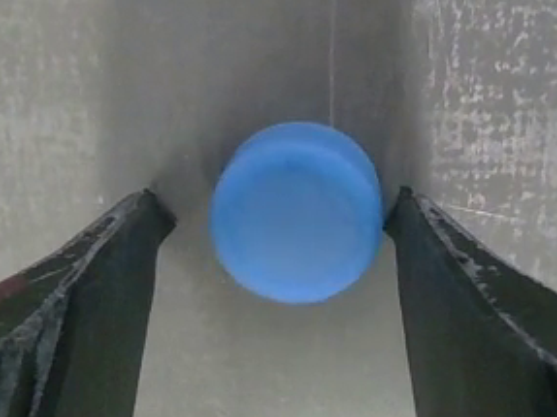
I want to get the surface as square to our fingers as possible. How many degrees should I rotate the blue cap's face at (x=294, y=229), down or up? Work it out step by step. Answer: Normal (right, down, forward): [-0.05, 0.37, -0.93]
Fingers: [0.01, -0.84, 0.54]
Result: turn it 36 deg down
